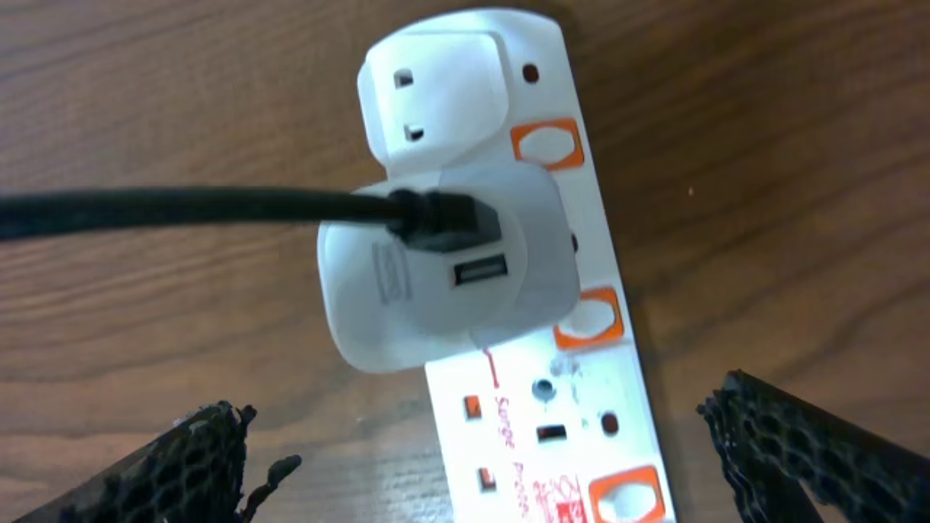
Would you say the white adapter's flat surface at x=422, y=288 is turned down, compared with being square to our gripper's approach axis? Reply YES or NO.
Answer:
NO
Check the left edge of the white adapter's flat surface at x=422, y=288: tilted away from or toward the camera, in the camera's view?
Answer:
away
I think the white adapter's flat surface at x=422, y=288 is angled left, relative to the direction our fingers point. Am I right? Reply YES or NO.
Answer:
YES
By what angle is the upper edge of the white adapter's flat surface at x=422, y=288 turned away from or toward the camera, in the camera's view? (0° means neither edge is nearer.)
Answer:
3° toward
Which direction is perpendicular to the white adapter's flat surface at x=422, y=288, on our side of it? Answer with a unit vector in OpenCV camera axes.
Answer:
x=-0.22, y=0.00, z=-0.98
